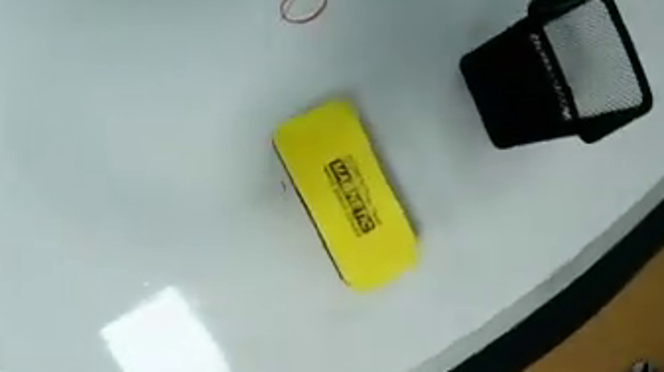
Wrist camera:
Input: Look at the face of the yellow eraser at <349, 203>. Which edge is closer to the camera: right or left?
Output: the left edge
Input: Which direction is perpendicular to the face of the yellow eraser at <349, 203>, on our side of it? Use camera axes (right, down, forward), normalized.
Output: x=0.13, y=-0.03, z=-0.99
